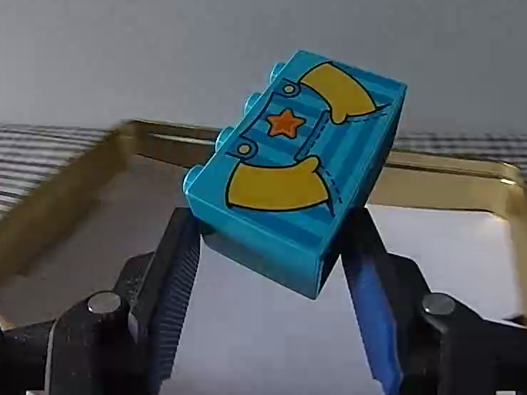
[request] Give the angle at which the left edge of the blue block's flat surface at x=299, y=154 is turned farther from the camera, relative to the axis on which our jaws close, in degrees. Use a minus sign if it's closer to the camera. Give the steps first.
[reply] Normal (right, down, forward): x=0.02, y=-0.46, z=-0.89
Line between the fingertips: x=1.00, y=0.00, z=-0.01
Result: -1
